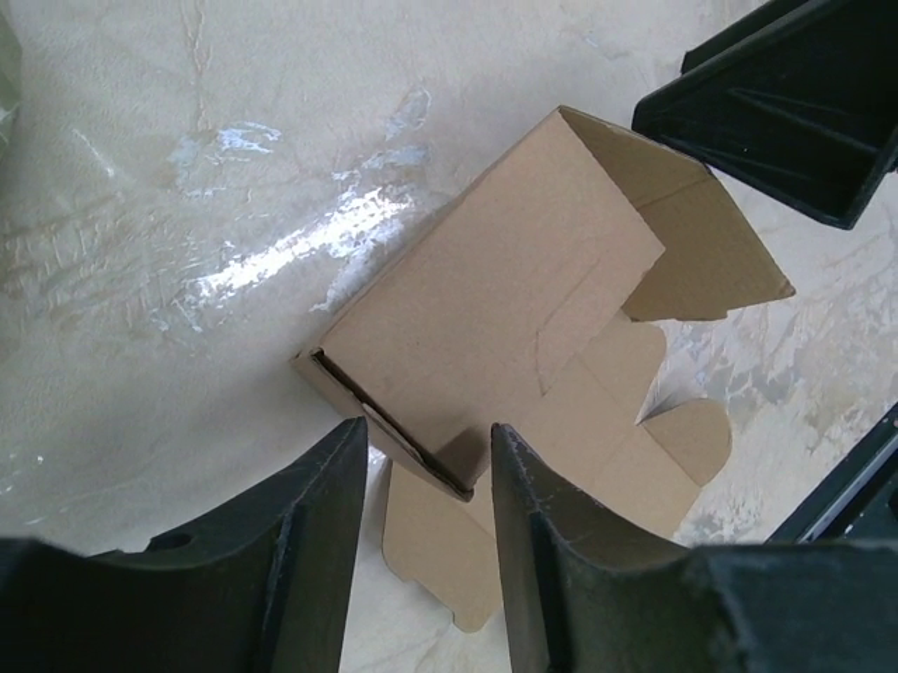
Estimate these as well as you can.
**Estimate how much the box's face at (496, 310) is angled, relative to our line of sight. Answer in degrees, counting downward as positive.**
-6

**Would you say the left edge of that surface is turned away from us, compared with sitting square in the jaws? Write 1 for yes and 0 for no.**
0

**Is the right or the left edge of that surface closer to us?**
left

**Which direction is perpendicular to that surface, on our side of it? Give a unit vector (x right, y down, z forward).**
(0.35, -0.06, -0.93)

